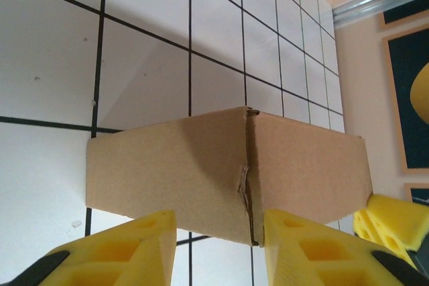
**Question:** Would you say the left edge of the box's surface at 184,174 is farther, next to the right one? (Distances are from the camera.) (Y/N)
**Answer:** Y

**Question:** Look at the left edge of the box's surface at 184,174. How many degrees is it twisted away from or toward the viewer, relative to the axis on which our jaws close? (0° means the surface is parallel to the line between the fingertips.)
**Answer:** Away by 43 deg

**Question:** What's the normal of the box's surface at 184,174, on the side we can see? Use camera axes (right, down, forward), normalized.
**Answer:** (-0.68, -0.01, -0.73)

